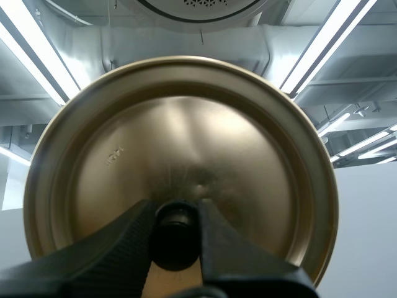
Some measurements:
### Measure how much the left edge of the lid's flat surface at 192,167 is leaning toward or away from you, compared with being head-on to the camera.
3 degrees away.

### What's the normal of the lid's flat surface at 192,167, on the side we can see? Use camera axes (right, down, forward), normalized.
[-0.02, 0.05, -1.00]

